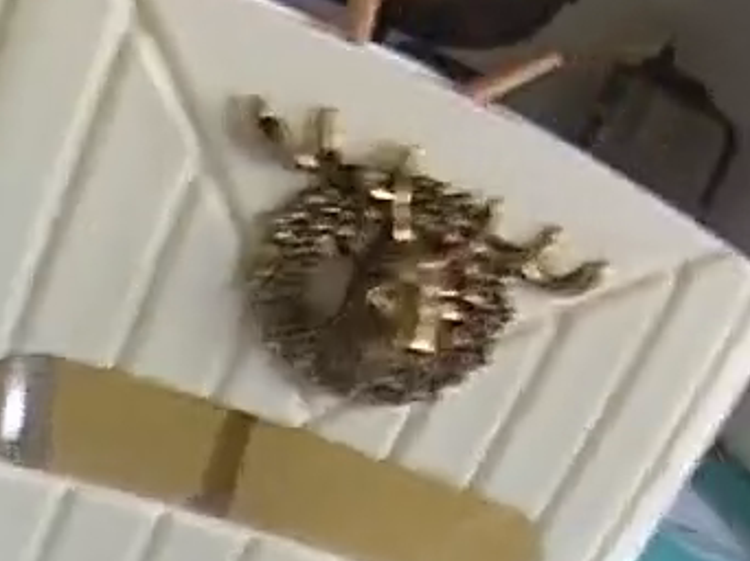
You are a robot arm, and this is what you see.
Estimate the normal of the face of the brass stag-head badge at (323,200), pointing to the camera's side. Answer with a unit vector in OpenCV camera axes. (0.33, 0.32, -0.89)
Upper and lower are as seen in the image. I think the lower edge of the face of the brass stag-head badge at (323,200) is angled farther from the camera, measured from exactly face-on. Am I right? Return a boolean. True
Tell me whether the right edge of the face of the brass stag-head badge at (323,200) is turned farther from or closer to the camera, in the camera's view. Farther from the camera
